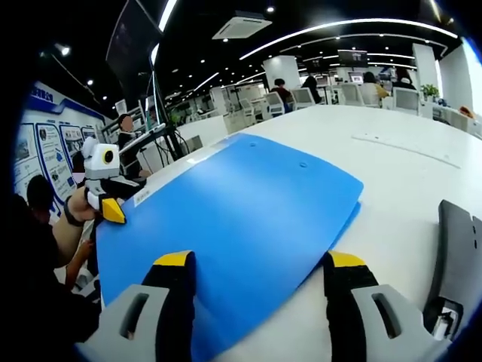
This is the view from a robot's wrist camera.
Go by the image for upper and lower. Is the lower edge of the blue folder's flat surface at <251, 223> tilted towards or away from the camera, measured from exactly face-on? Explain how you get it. Normal (right, down, forward): (-0.19, -0.71, -0.68)
Result: towards
